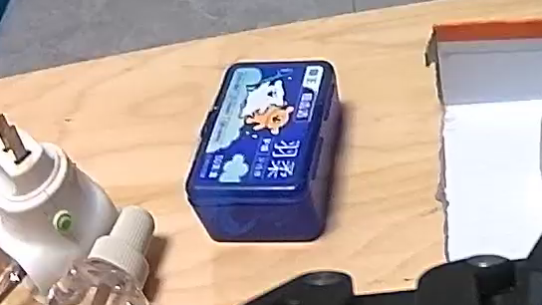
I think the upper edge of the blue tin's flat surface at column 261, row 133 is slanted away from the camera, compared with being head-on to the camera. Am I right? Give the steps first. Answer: Normal (right, down, forward): x=-0.23, y=-0.71, z=-0.67
Result: yes
